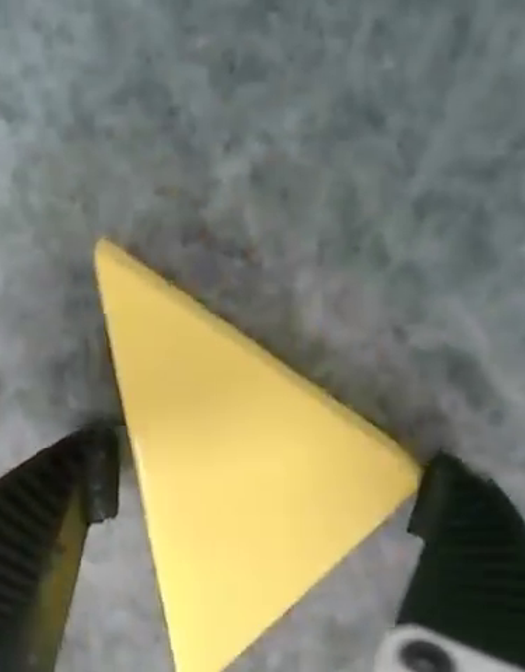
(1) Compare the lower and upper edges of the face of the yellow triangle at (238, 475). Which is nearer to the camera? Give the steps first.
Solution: Normal (right, down, forward): (0.10, 0.39, -0.92)
Result: The upper edge
